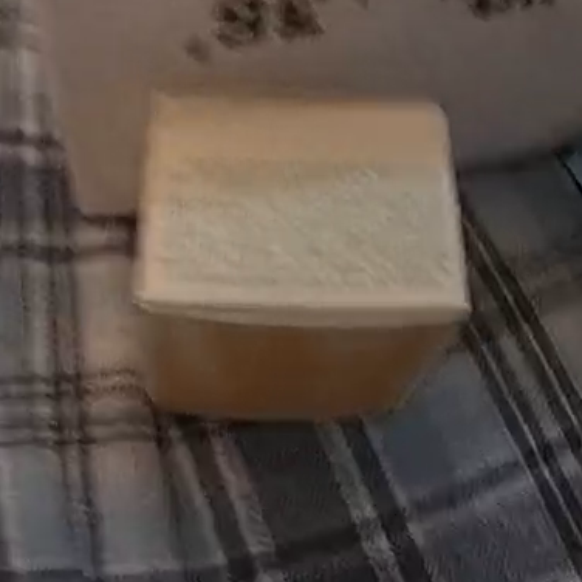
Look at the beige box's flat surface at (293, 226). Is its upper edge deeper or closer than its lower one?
deeper
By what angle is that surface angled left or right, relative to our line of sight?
4° right
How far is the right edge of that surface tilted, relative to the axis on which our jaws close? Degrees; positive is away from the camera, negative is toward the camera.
1
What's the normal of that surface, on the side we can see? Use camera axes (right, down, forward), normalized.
[0.07, -0.41, -0.91]
